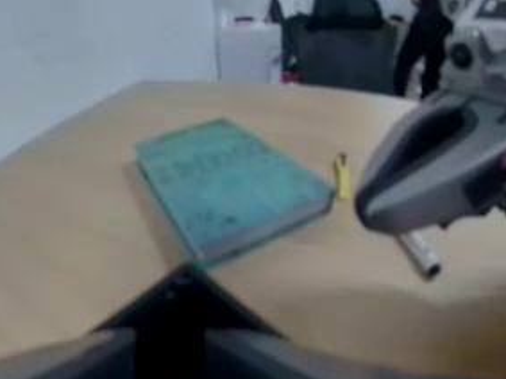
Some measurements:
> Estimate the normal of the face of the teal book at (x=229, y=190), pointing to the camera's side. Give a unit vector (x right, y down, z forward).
x=0.03, y=-0.79, z=-0.61
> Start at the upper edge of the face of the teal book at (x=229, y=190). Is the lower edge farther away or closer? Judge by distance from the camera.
Closer
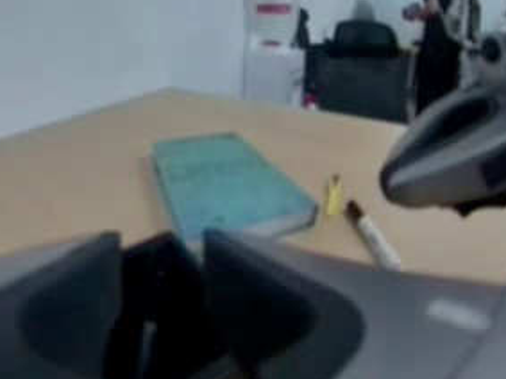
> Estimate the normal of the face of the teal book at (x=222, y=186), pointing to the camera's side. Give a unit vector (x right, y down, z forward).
x=0.10, y=-0.82, z=-0.57
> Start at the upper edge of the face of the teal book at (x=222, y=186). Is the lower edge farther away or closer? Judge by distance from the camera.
Closer
